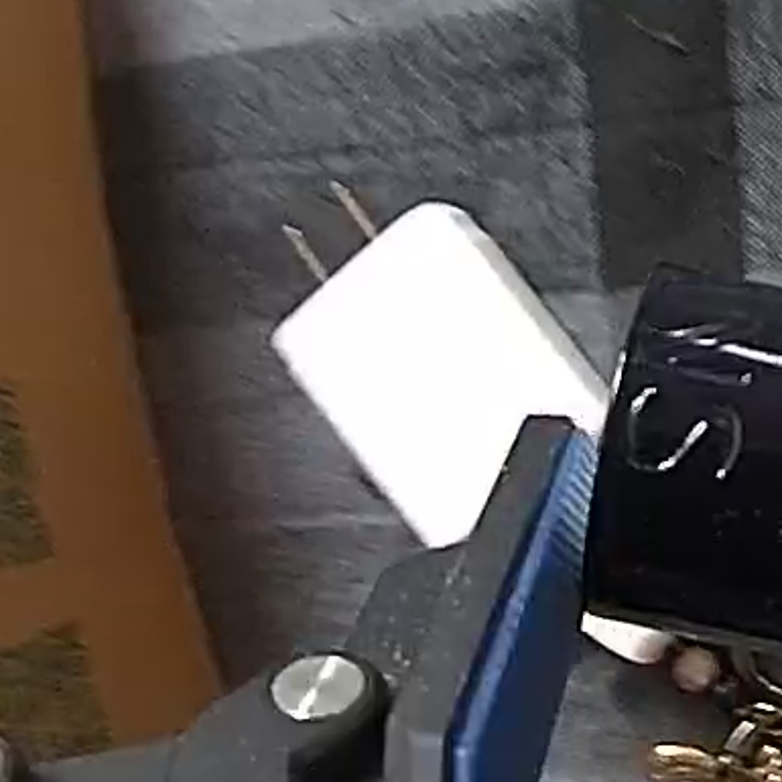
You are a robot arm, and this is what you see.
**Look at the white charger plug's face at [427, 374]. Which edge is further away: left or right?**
Left

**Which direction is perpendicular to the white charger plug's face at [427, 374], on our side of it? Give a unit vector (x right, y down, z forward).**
x=-0.35, y=0.07, z=-0.94

